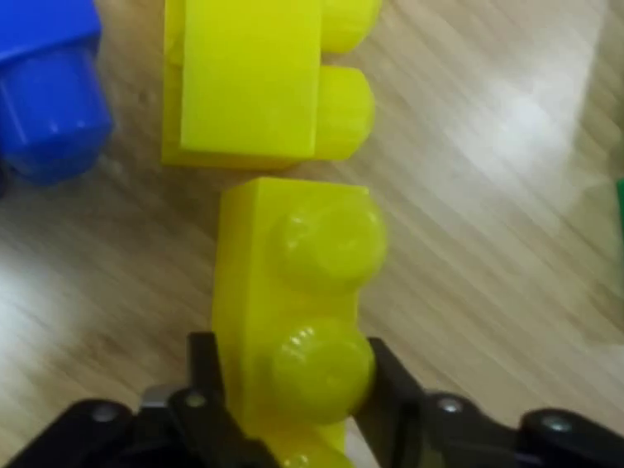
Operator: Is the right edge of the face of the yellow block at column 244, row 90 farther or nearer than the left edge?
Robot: farther
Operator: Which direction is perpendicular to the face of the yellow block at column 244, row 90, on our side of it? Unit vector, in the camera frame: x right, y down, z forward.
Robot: (0.38, 0.00, -0.93)
